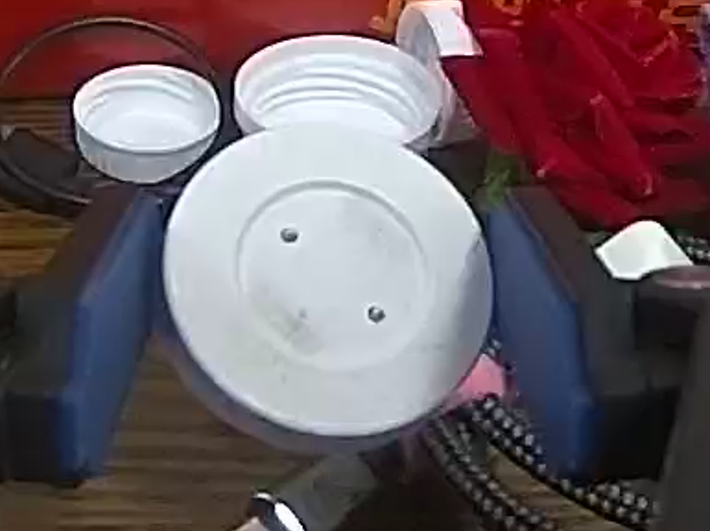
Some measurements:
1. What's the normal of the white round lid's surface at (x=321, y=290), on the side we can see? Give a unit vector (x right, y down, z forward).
(0.10, -0.34, -0.93)
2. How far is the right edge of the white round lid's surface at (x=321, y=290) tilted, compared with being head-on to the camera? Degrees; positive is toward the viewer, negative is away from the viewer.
-5
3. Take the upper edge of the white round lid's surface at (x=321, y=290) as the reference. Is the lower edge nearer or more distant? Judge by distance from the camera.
Nearer.
